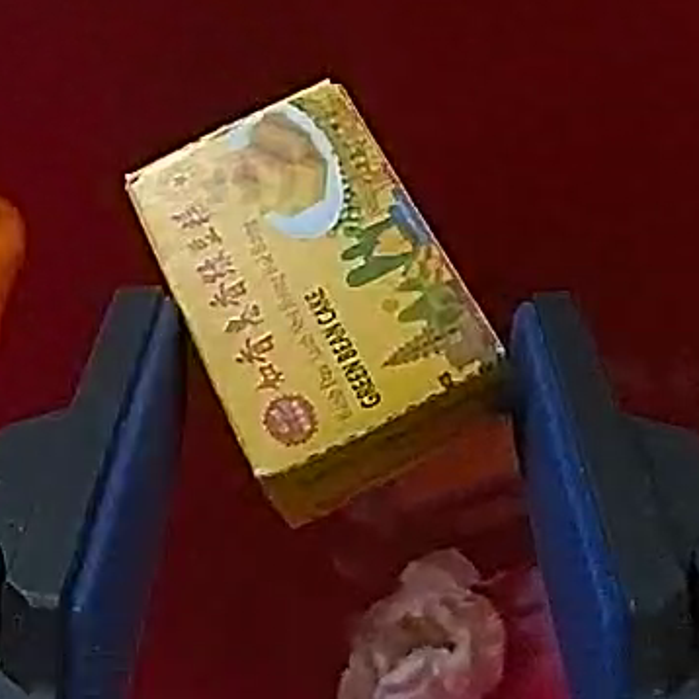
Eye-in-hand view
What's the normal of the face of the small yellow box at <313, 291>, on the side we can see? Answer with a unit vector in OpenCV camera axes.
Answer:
[-0.21, -0.38, -0.90]
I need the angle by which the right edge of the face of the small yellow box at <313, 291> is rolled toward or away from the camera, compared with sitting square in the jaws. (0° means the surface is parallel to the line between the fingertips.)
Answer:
12 degrees toward the camera
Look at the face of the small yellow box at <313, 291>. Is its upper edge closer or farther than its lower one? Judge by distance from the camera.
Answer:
farther
